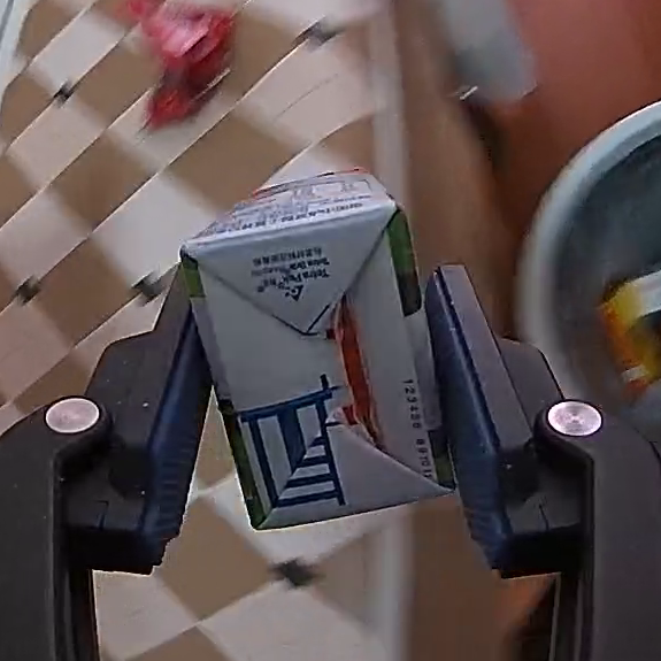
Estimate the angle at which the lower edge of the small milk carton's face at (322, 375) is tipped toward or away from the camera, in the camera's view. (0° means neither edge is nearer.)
Away by 16°.
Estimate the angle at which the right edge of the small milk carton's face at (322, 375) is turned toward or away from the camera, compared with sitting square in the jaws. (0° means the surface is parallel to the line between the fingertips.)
Away by 2°.
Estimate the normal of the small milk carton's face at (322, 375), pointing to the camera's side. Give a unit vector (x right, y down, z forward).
(0.05, 0.22, -0.97)
